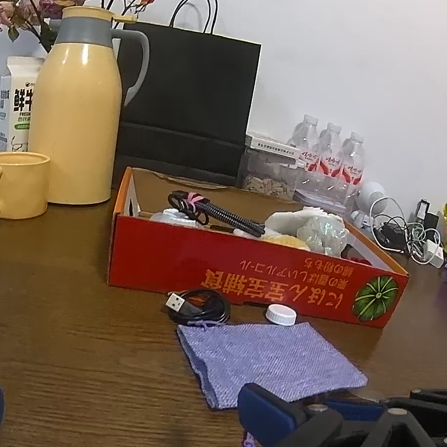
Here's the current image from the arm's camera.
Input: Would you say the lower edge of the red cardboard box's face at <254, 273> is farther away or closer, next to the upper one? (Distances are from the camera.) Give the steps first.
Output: Normal (right, down, forward): x=0.17, y=0.37, z=-0.91
Result: Farther away
